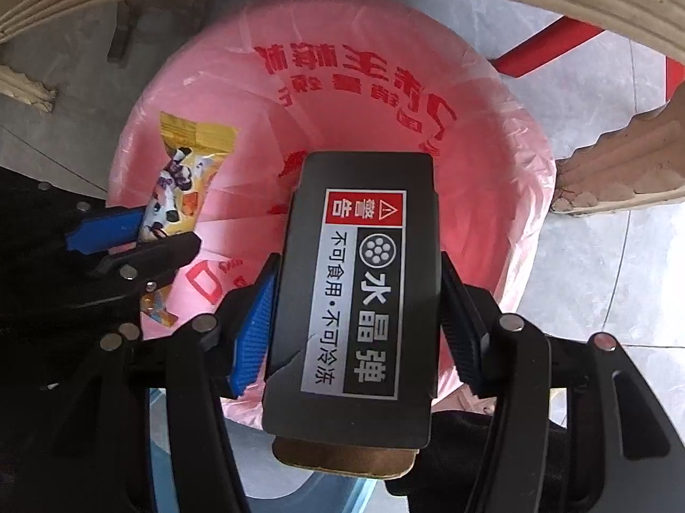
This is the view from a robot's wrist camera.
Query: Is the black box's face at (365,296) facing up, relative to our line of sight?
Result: yes
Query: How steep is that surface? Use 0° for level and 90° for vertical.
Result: 23 degrees
